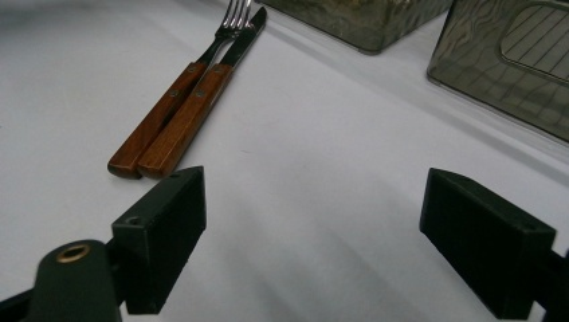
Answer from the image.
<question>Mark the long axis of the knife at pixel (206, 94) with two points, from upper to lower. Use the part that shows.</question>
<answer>(267, 10) and (147, 177)</answer>
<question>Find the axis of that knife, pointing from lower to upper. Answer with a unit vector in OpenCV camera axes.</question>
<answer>(0.24, -0.72, 0.65)</answer>
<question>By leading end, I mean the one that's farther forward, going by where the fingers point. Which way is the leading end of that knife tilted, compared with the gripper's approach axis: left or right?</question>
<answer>right</answer>
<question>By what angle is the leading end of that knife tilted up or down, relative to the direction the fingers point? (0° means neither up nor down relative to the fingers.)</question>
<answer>31 deg up</answer>
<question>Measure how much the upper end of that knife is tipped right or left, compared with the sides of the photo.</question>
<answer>36 deg right</answer>
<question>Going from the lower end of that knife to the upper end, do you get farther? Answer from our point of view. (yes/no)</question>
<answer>yes</answer>
